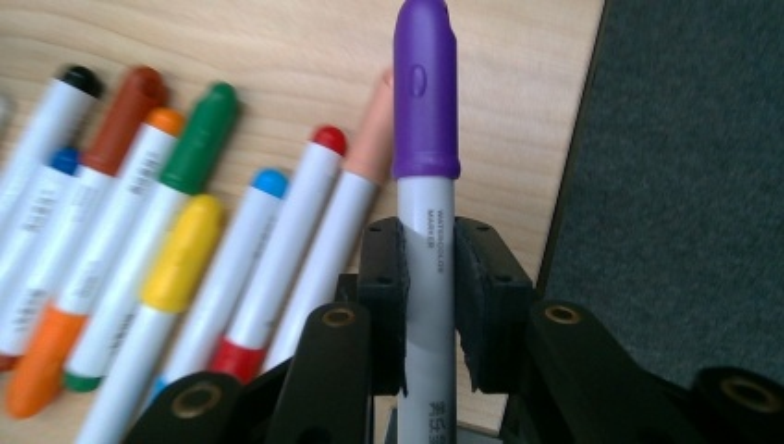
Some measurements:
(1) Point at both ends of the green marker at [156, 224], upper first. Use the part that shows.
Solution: [229, 85] and [70, 389]
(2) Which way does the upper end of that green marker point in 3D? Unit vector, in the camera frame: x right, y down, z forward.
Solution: x=0.45, y=-0.89, z=0.04
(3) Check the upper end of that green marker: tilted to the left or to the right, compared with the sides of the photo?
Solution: to the right
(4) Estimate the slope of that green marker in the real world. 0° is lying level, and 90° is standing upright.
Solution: 0°
